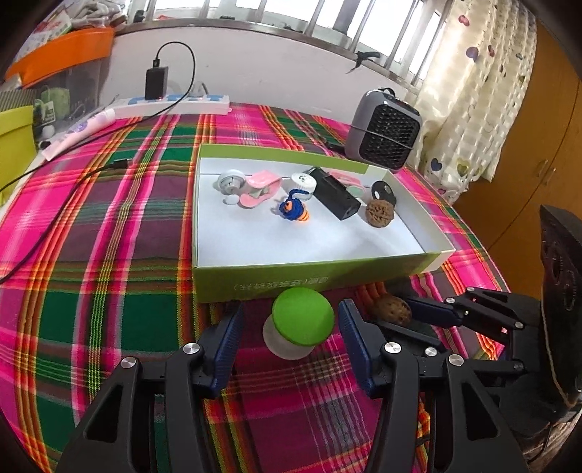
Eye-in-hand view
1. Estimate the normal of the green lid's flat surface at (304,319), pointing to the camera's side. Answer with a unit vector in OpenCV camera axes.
(0.27, -0.68, -0.68)
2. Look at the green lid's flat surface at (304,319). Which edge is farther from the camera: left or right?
right
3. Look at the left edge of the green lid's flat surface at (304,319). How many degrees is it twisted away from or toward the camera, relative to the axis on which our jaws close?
15 degrees toward
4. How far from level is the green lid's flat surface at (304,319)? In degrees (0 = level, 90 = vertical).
0 degrees
